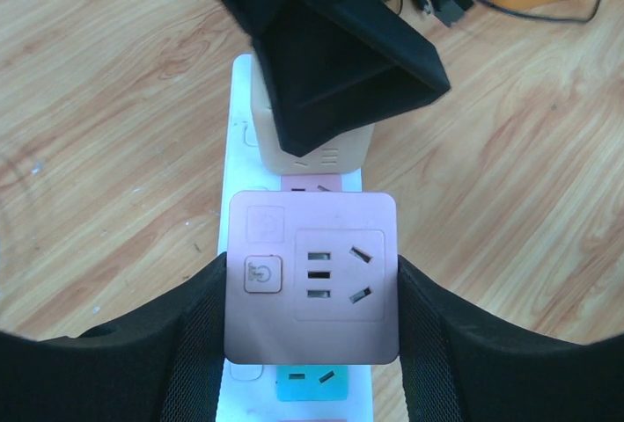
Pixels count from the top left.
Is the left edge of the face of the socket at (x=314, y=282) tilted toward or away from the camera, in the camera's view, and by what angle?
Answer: Toward by 1 degree
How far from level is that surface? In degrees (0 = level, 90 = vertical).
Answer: 5 degrees
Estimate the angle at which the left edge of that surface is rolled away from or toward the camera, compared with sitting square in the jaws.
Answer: Toward by 1 degree
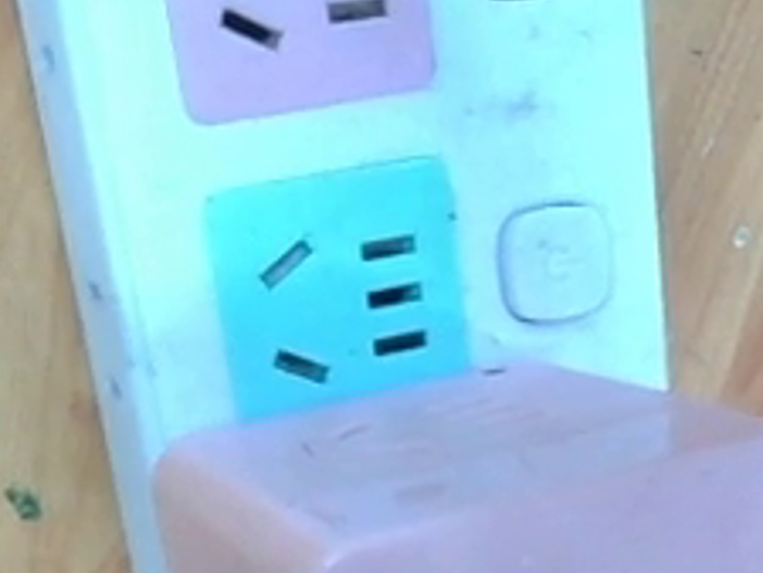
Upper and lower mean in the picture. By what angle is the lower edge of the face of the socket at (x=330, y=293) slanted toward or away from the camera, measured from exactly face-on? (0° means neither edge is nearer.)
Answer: Away by 6 degrees
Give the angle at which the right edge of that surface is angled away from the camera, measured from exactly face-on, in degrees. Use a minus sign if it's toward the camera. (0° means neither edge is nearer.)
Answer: 21
